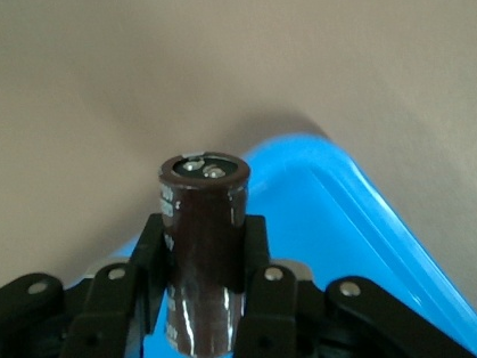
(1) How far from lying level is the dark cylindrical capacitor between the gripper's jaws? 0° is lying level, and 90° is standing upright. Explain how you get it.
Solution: Ends: upper <205, 153>; lower <205, 357>
Axis, lower to upper (right, down, forward): (0.02, -0.94, -0.35)
Up: (-0.10, 0.30, -0.95)
Result: 3°
